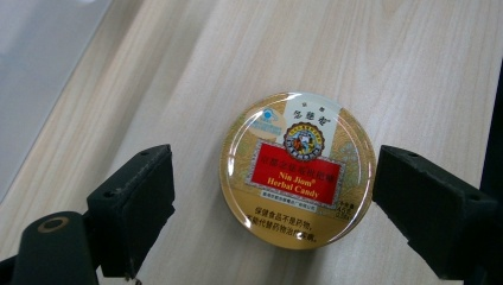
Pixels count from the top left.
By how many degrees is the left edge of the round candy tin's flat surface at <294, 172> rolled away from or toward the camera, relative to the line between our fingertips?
away from the camera by 1°
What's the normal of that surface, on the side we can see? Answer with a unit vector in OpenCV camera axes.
(-0.01, -0.19, -0.98)
